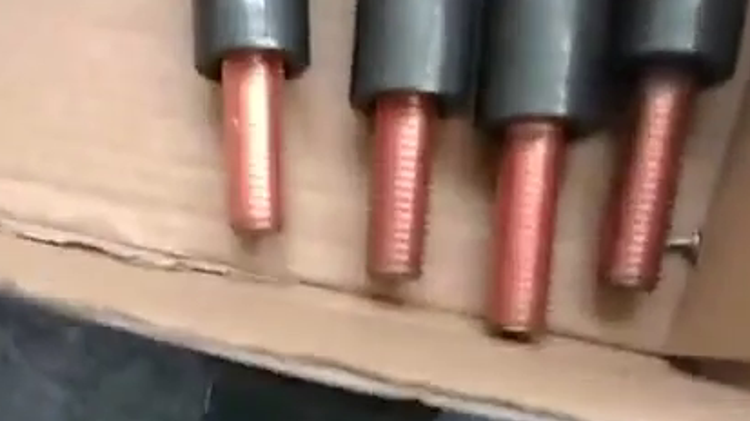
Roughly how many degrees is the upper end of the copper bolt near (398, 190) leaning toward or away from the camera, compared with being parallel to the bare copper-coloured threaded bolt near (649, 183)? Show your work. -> Ends: upper (403, 92); lower (393, 282)
Axis, lower to upper (right, down, forward): (0.04, -1.00, 0.06)
Other ends: upper (675, 71); lower (625, 288)
Other axis, lower to upper: (0.16, -0.99, 0.01)
Result: away from the camera by 3 degrees
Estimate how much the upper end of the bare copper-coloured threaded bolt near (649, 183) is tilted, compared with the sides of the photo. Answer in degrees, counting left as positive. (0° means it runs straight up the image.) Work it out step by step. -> Ends: upper (675, 71); lower (625, 288)
Result: -13
